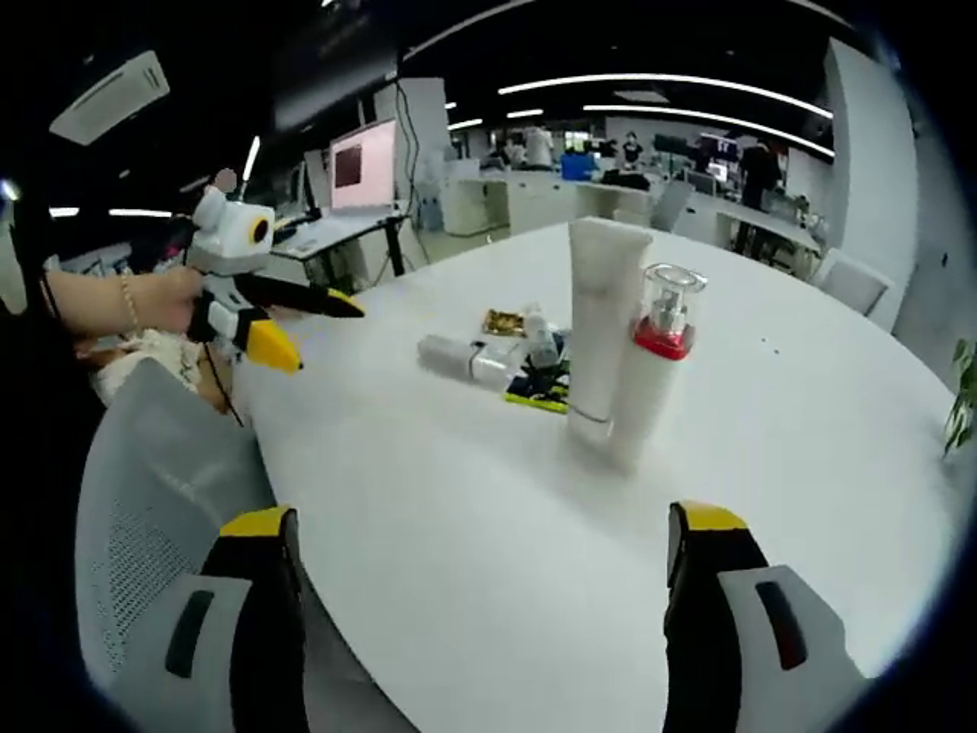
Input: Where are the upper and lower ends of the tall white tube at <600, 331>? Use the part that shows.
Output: <605, 219> and <585, 442>
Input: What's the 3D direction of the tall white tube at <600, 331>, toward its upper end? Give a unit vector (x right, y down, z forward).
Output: [-0.08, -0.84, -0.54]
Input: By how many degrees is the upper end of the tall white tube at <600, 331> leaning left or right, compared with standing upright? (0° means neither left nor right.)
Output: 1° left.
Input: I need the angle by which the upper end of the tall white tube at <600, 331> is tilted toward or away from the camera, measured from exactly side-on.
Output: 30° toward the camera.
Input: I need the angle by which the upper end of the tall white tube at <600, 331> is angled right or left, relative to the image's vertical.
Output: 5° right.
